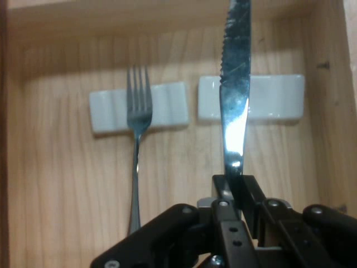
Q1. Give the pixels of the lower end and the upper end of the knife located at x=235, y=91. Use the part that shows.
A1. x=232, y=176 and x=238, y=0

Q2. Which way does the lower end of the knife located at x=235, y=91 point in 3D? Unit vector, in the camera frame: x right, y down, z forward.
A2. [-0.02, 1.00, 0.07]

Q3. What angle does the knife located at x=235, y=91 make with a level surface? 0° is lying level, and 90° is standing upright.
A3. 9 degrees

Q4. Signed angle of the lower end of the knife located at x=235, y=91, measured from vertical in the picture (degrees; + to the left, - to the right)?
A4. 2

